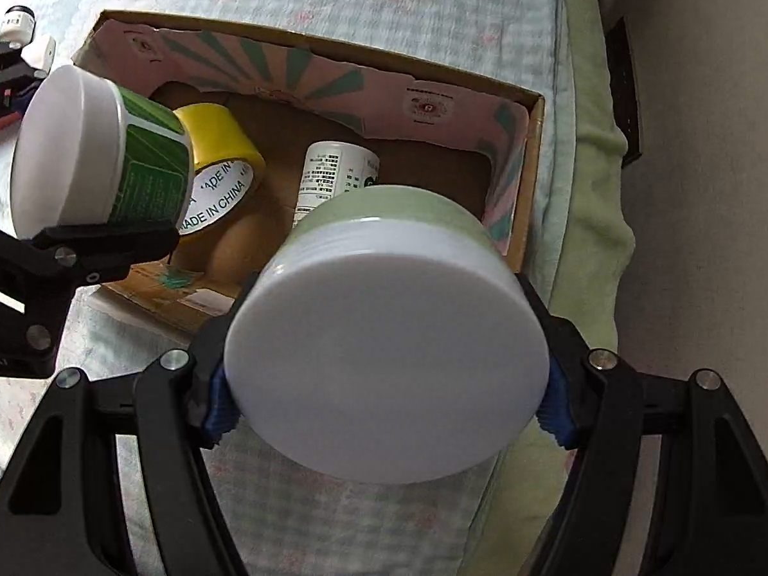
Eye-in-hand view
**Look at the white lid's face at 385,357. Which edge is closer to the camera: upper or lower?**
upper

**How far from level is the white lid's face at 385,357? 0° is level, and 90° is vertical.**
22°

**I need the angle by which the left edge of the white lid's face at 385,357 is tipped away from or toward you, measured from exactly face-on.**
1° away

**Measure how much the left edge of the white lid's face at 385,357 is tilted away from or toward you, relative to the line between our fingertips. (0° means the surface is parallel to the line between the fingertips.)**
1° away

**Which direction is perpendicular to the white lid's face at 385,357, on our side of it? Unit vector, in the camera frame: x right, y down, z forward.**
(-0.02, 0.40, -0.92)

